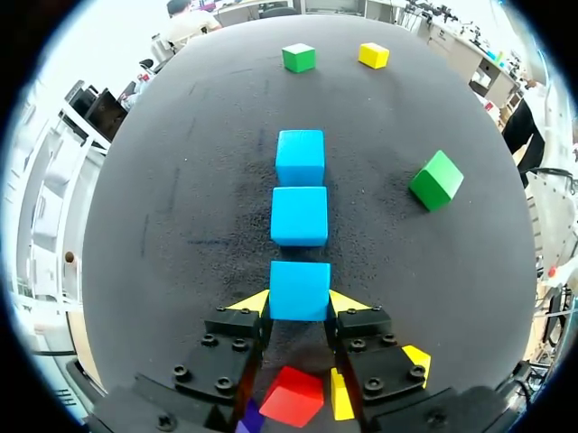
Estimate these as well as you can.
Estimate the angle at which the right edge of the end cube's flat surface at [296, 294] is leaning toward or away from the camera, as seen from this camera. Toward by 3 degrees
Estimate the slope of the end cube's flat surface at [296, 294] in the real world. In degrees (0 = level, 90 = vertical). 3 degrees
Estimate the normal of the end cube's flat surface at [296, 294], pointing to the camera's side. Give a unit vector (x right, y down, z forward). [-0.09, -0.25, -0.96]
